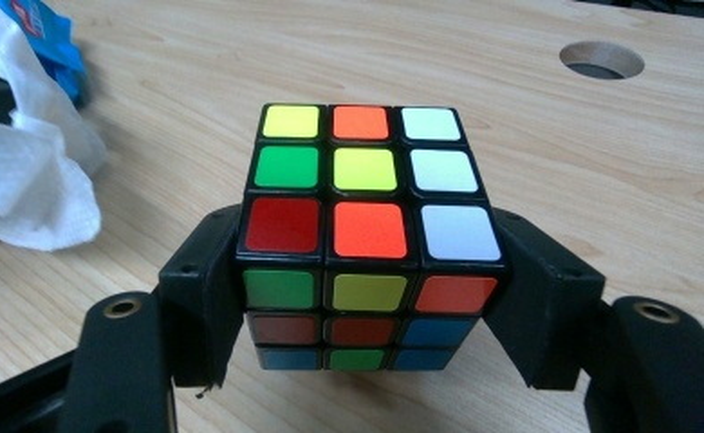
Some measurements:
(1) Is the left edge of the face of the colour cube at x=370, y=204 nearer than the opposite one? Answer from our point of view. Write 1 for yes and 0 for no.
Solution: 1
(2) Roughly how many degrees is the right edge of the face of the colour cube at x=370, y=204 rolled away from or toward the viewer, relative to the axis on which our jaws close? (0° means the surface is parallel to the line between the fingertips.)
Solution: Away from the viewer by 2°.
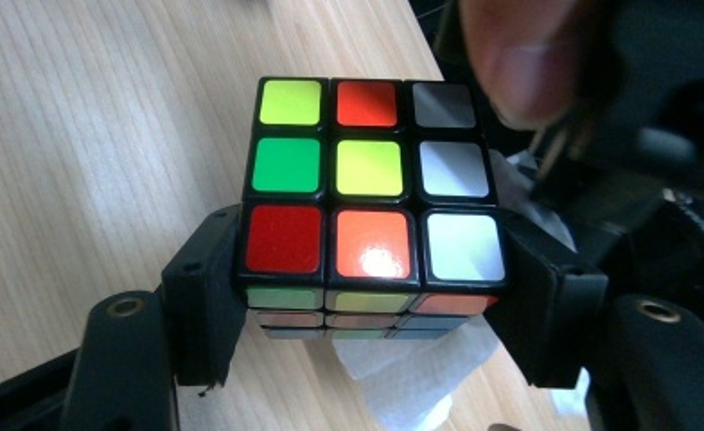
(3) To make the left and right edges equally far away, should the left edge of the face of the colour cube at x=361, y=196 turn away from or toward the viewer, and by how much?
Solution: Turn it away from the viewer by 8°.
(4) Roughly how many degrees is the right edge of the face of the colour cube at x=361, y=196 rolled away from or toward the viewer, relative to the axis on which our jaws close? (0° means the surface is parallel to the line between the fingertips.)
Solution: Away from the viewer by 1°.
